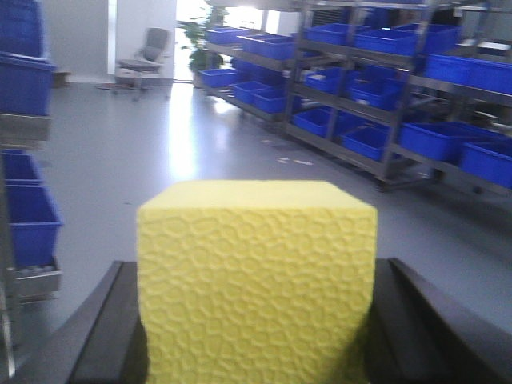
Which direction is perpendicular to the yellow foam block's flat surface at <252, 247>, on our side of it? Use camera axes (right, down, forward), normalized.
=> [0.09, 0.18, -0.98]
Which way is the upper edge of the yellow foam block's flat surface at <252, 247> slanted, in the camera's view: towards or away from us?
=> Towards.
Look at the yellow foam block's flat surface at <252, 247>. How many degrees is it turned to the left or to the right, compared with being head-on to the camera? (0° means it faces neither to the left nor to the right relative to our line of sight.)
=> Right by 5 deg.
